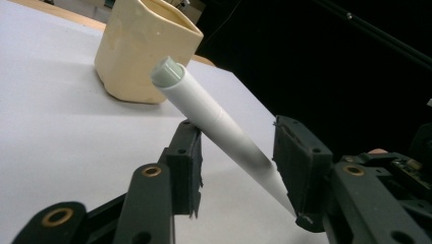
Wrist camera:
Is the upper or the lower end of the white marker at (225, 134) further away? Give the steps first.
Ends: upper (157, 64); lower (297, 207)
Axis, lower to upper (right, down, forward): (-0.63, -0.65, -0.42)
Result: Lower.
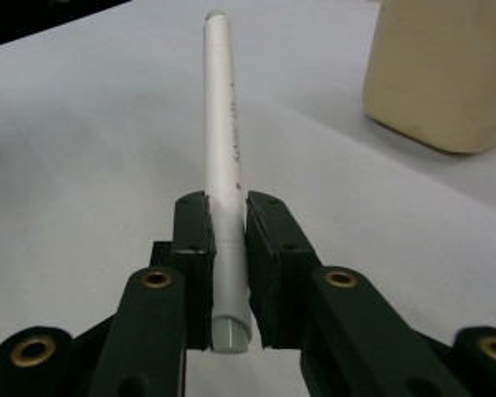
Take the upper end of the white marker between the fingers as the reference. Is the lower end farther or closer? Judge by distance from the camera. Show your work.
Ends: lower (233, 353); upper (217, 11)
Axis, upper to lower (right, down, forward): (0.07, 0.86, -0.51)
Result: Closer.
